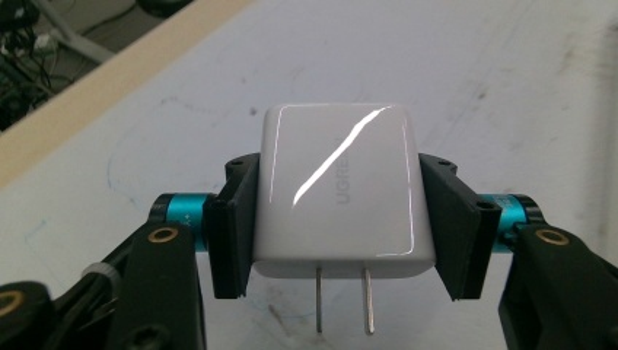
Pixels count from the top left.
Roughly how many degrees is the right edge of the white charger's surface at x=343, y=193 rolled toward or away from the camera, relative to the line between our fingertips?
toward by 3 degrees
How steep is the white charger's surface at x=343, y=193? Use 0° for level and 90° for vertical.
6 degrees
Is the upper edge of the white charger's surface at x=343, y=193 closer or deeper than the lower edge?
deeper
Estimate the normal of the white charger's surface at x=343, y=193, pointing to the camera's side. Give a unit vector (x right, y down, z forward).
x=-0.05, y=-0.43, z=-0.90
